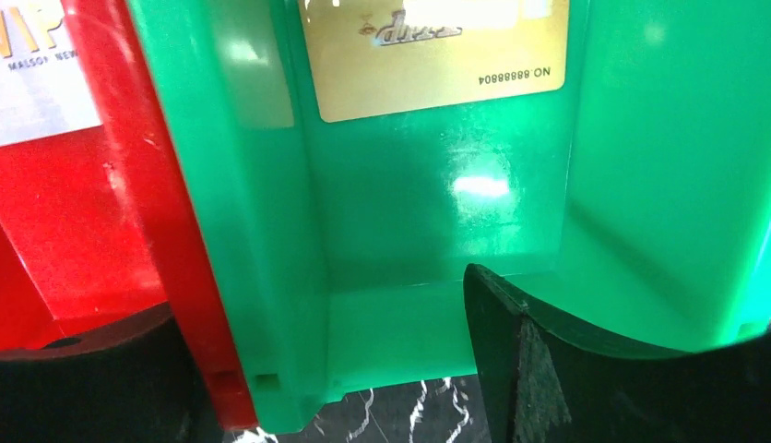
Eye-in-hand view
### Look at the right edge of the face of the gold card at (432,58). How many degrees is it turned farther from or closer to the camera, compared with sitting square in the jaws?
Farther by 3 degrees

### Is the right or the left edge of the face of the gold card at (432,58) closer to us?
Left

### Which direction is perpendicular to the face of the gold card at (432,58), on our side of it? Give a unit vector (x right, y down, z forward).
(0.07, 0.44, -0.89)

